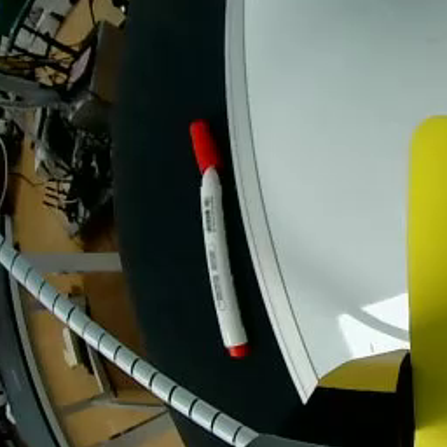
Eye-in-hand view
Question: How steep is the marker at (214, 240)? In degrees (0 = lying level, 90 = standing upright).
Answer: 1°

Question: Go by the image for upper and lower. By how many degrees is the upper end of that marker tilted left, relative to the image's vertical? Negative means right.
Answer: 8

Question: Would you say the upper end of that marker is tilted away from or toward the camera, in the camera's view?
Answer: away from the camera

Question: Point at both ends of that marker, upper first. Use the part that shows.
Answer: (208, 120) and (240, 357)

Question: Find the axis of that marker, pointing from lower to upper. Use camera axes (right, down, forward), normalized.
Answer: x=-0.12, y=-0.98, z=0.17

